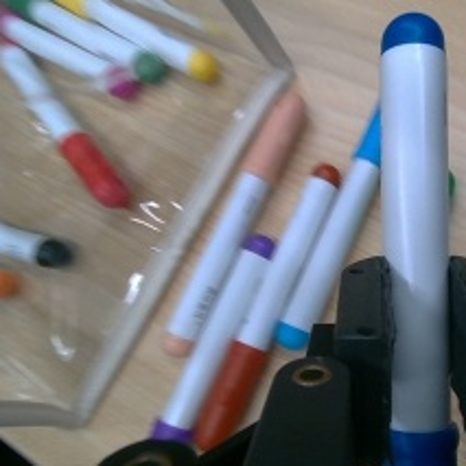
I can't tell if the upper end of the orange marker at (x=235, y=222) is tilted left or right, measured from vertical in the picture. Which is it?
right
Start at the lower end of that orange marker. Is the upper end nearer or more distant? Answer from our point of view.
more distant
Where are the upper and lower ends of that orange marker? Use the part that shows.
(x=298, y=94) and (x=171, y=353)
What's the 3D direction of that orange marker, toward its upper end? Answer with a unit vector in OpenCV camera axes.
(0.43, -0.89, 0.14)
